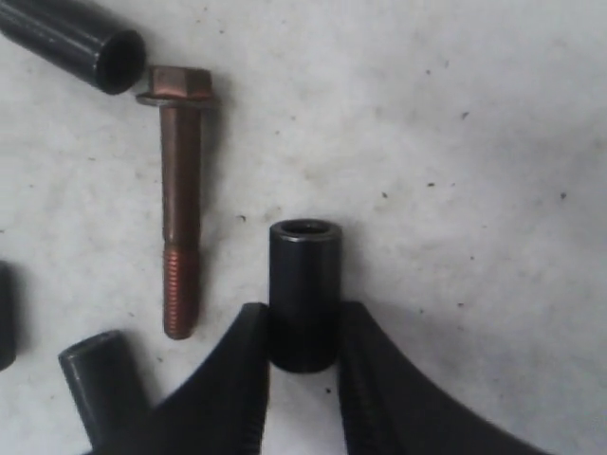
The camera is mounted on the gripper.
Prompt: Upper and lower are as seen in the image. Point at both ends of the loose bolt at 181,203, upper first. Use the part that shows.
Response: 180,67 and 182,338

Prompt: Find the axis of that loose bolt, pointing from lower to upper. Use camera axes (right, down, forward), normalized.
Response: x=0.07, y=-0.94, z=-0.35

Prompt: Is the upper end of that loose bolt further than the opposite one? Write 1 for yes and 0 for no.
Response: 0

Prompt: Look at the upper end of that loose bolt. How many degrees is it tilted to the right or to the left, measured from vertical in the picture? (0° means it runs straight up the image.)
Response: 0°

